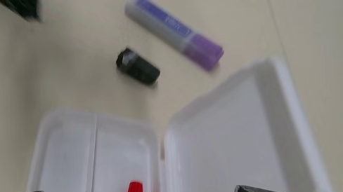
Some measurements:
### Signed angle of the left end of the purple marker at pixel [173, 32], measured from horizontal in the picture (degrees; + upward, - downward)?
31

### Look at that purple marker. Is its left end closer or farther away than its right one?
farther away

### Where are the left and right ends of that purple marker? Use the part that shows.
[126, 4] and [219, 60]

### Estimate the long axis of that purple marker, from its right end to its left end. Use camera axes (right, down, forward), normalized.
[-0.83, -0.54, 0.10]

